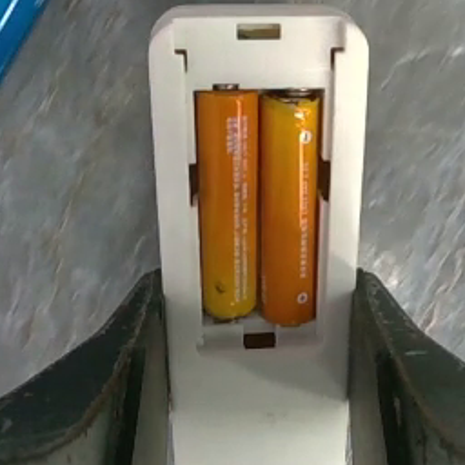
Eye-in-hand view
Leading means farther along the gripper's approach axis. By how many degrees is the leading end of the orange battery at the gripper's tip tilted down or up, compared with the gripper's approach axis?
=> 62 deg up.
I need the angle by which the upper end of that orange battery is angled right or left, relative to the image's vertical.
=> 0 deg.
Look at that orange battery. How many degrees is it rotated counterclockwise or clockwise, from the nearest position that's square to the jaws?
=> 2 deg clockwise.
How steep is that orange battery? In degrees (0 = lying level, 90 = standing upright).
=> 1 deg.
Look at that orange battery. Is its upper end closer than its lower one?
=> Yep.
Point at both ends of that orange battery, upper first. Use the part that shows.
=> (x=229, y=88) and (x=227, y=318)
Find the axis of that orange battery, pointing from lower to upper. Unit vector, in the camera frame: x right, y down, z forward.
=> x=0.01, y=-0.91, z=-0.42
